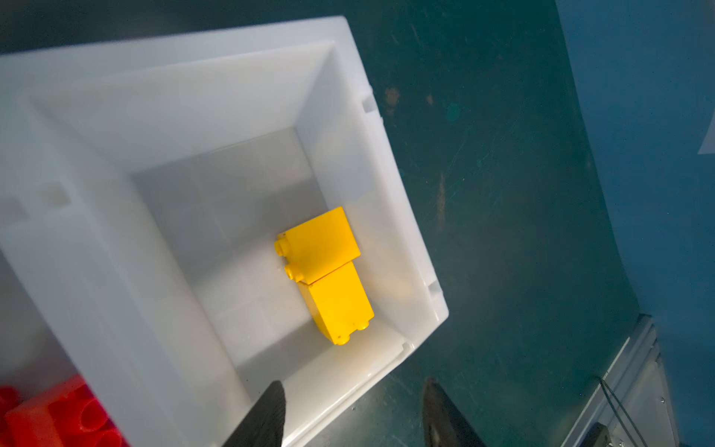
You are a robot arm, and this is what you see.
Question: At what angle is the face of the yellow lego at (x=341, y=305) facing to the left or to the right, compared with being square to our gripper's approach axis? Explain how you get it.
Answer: Normal (right, down, forward): x=0.44, y=-0.06, z=-0.90
Fingers: x=-0.02, y=-0.40, z=0.92
Result: right by 27 degrees

